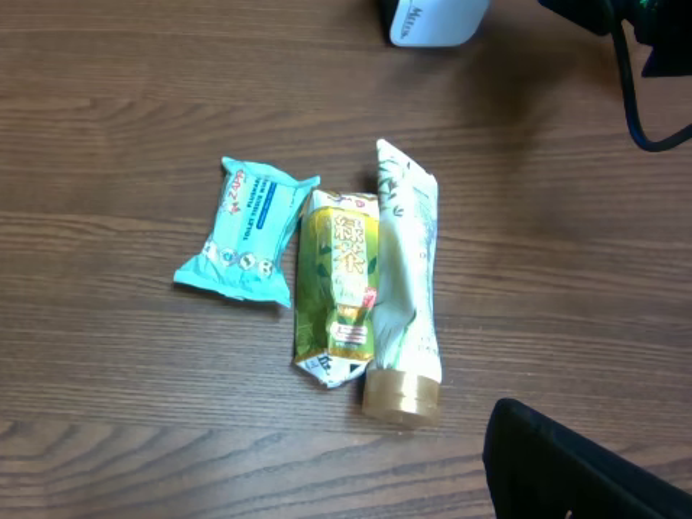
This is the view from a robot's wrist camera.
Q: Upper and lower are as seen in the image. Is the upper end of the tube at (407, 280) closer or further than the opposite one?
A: Further
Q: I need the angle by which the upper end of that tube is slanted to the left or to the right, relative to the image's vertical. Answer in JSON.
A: {"direction": "none", "degrees": 0}
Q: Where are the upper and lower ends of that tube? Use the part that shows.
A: (406, 137) and (406, 426)
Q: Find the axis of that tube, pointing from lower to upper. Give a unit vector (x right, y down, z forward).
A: (0.05, -0.90, 0.43)
